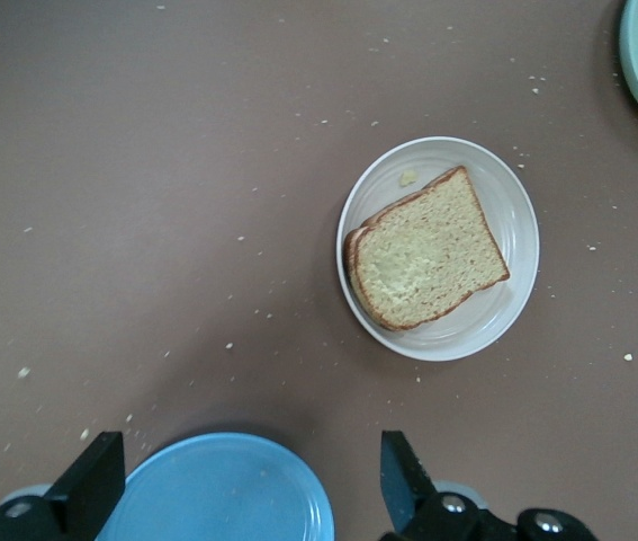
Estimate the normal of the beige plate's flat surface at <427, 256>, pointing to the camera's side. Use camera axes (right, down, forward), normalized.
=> x=0.27, y=0.02, z=-0.96
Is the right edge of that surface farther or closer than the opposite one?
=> Farther.
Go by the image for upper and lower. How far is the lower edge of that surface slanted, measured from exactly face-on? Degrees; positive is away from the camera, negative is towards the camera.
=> 0
